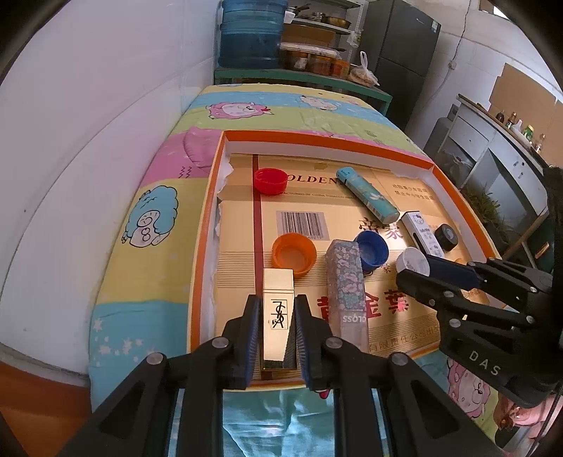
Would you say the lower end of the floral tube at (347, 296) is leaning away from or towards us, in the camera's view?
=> towards us
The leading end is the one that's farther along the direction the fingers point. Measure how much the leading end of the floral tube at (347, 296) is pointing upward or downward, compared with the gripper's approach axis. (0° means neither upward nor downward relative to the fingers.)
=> upward by 39 degrees
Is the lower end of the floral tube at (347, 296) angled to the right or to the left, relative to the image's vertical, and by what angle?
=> to the right by 6 degrees
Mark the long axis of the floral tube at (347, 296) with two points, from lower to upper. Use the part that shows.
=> (352, 354) and (340, 238)
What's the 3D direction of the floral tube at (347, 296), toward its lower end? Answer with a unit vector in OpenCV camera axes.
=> x=-0.03, y=0.77, z=-0.64
